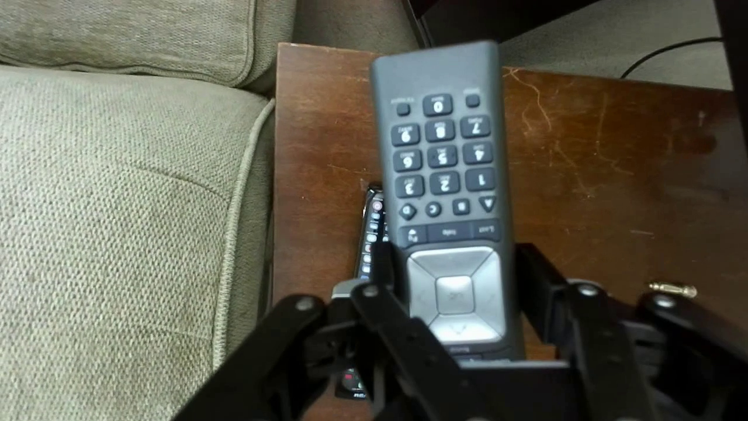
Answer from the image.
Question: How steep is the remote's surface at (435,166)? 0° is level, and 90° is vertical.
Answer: 19 degrees.

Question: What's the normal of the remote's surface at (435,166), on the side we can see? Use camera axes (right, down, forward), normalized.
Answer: (-0.09, 0.00, -1.00)

